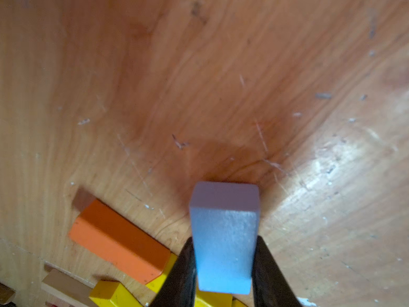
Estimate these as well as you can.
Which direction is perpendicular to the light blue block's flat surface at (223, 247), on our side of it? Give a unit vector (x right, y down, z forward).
(-0.21, 0.49, -0.84)
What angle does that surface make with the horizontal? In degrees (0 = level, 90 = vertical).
7 deg
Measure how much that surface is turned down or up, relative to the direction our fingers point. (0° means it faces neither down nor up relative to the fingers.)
1 deg down
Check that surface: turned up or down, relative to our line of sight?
Down
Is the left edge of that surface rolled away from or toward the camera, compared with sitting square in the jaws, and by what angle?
6 deg away from the camera
